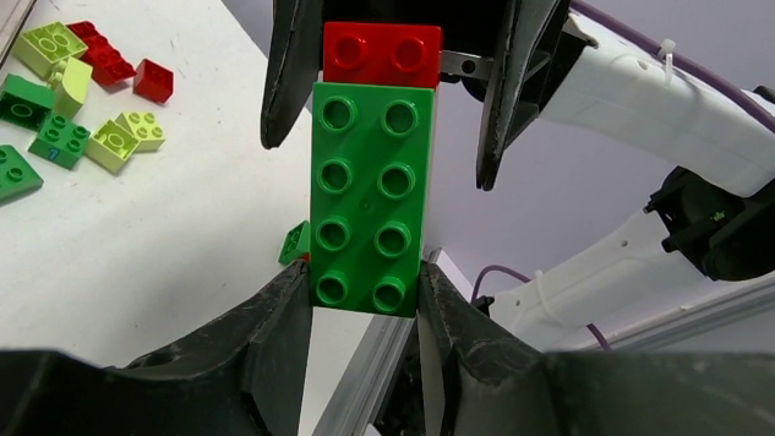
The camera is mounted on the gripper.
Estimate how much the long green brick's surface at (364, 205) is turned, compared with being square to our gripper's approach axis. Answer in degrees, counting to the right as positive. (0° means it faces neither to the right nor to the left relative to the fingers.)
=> -6
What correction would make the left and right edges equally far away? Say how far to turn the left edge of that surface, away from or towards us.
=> turn it towards us by 8 deg
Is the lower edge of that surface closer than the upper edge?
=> no
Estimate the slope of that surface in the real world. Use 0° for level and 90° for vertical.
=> 73 deg
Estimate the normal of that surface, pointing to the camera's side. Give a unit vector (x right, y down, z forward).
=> (-0.08, 0.20, -0.98)
